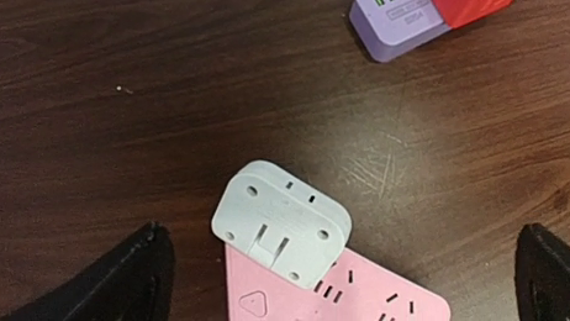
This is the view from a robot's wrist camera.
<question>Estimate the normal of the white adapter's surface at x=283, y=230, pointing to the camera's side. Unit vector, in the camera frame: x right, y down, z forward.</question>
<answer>x=-0.37, y=0.41, z=-0.83</answer>
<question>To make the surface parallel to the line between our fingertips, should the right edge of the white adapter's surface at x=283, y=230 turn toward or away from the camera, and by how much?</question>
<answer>turn it 14° away from the camera</answer>
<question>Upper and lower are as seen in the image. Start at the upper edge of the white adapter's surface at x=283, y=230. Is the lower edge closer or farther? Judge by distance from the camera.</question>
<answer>farther</answer>
